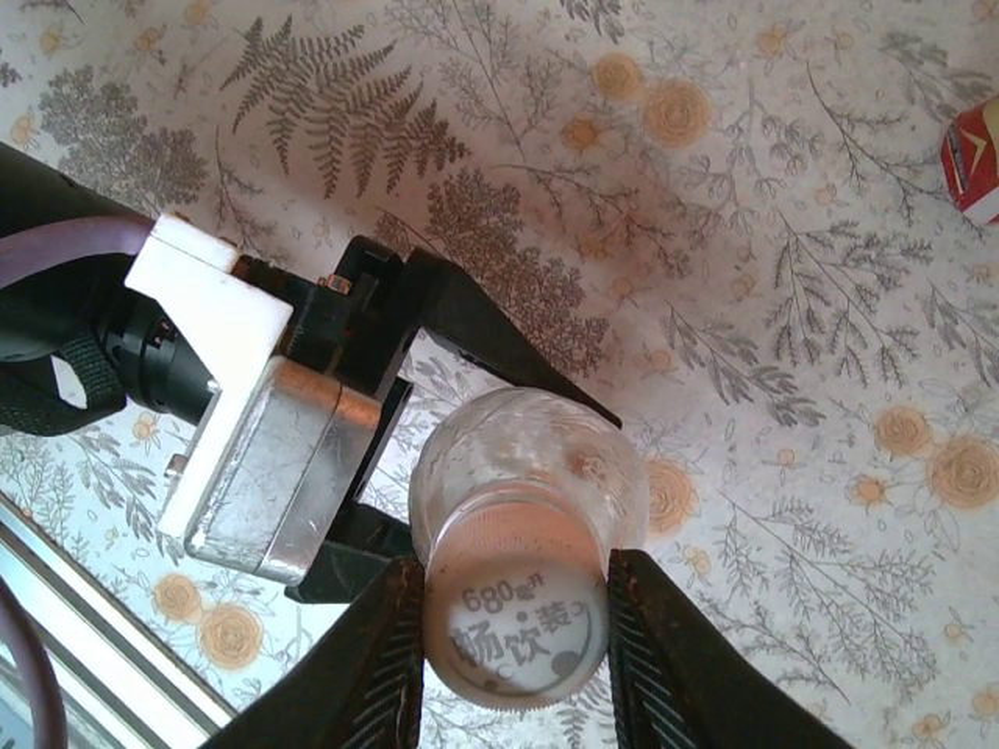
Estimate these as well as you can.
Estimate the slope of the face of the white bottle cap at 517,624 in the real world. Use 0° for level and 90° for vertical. 5 degrees.
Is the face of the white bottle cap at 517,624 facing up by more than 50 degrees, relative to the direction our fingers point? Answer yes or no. No.
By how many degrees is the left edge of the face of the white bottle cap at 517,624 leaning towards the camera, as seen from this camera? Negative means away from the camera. 2
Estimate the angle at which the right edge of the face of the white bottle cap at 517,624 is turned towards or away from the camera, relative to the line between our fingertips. 2 degrees away from the camera.
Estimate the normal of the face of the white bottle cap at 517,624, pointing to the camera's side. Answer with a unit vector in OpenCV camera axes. (0.01, -0.05, -1.00)
